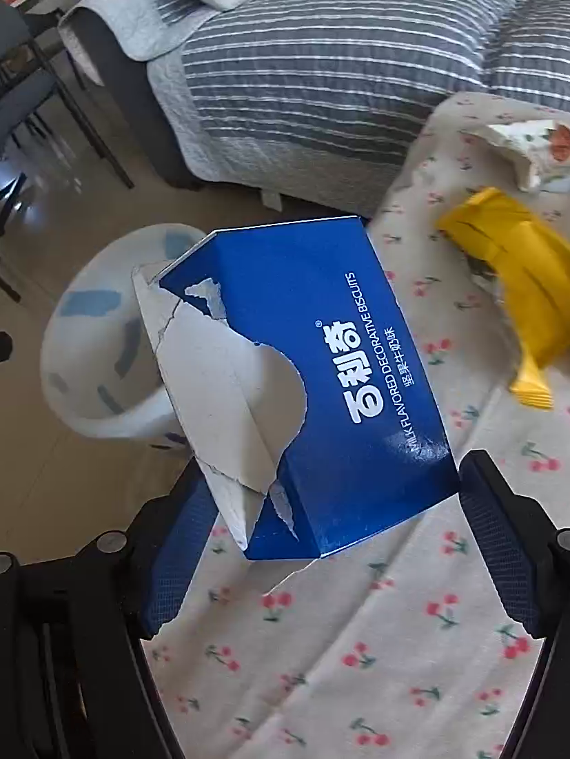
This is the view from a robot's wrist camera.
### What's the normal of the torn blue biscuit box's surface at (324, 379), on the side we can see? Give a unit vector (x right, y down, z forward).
x=0.22, y=-0.14, z=-0.96

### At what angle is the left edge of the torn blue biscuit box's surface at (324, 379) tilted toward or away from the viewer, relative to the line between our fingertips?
20° toward the viewer

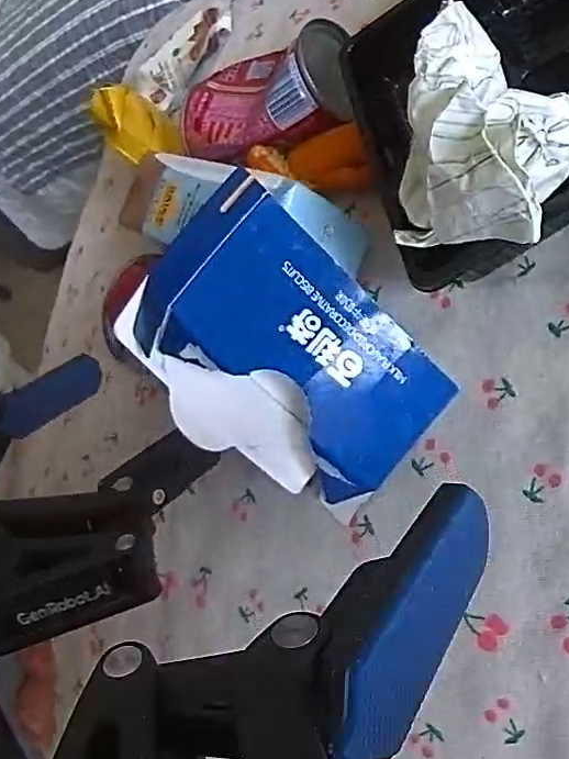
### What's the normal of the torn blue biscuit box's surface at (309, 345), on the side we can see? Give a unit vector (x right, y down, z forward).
x=0.00, y=0.21, z=-0.98

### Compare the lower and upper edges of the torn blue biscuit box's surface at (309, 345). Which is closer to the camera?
The upper edge

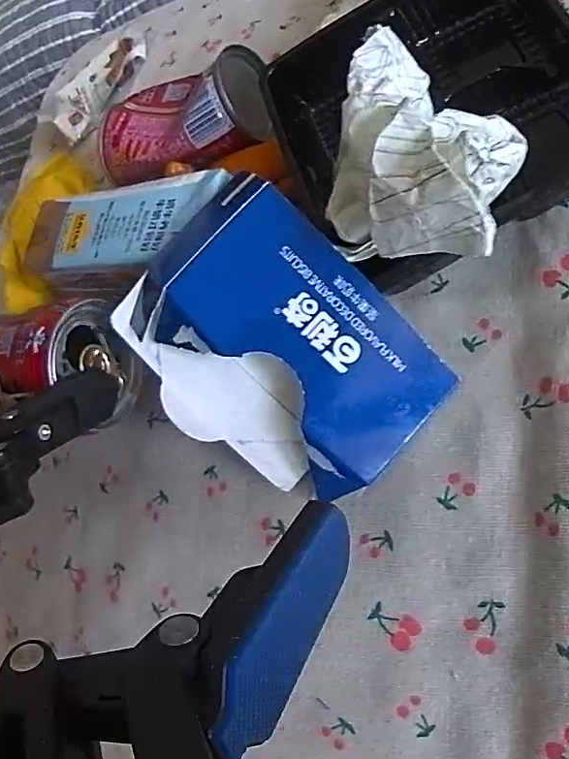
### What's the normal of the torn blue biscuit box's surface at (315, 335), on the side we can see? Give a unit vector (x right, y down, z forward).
x=0.01, y=0.03, z=-1.00

